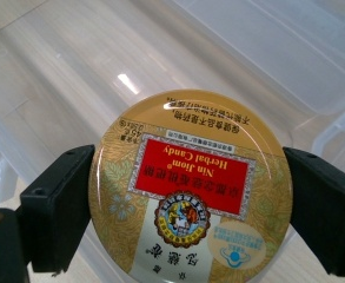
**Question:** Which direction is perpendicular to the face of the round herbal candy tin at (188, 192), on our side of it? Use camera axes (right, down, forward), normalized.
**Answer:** (0.04, -0.21, -0.98)

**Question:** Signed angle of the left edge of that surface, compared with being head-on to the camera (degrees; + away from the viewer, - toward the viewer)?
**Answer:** -6

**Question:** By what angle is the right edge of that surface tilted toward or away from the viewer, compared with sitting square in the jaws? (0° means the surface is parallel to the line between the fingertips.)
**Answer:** 0 degrees

